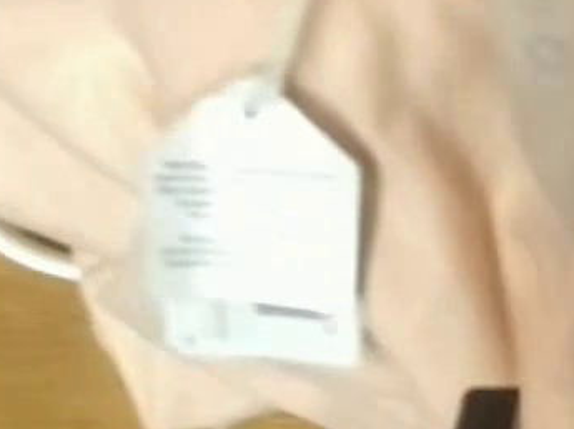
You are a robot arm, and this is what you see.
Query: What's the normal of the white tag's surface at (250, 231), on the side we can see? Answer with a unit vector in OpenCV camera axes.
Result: x=-0.37, y=0.43, z=-0.83
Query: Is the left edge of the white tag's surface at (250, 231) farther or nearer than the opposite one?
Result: Farther
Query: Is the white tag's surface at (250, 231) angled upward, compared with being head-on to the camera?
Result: No
